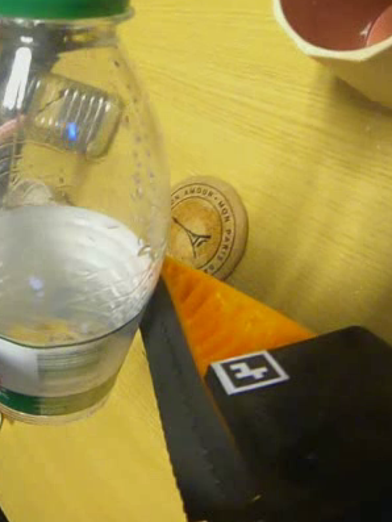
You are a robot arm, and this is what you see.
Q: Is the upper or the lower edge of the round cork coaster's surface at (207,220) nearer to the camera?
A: Lower.
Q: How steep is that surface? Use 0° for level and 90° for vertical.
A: 2 degrees.
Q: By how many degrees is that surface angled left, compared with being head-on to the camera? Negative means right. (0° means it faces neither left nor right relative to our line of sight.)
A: 44
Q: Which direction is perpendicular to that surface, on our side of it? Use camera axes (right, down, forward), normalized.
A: (-0.70, -0.08, -0.71)
